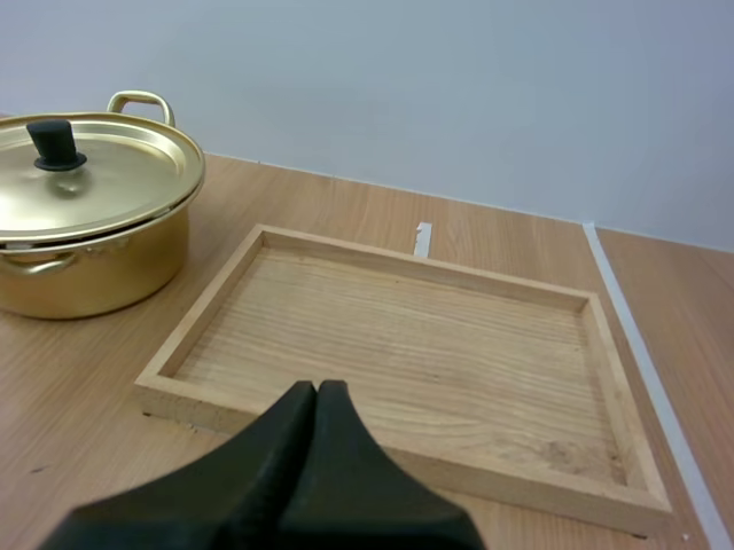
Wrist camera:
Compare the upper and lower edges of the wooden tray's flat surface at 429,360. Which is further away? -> Upper.
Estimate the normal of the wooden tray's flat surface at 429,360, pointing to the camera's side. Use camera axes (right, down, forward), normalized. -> [0.11, -0.77, -0.62]
